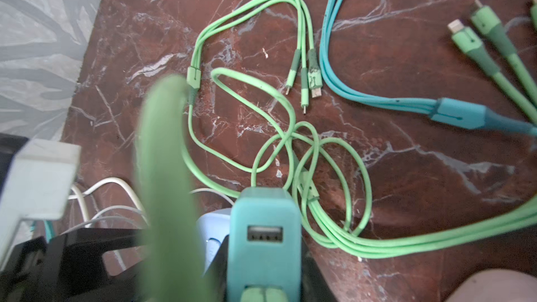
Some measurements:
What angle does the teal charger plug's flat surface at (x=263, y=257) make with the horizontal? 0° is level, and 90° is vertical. 23°.
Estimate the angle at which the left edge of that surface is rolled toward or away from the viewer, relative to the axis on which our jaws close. Away by 3°.
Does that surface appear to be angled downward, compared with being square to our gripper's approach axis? No.
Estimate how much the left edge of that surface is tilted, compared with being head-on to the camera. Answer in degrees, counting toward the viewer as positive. -2
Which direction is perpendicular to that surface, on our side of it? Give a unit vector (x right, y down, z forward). [-0.01, -0.08, -1.00]
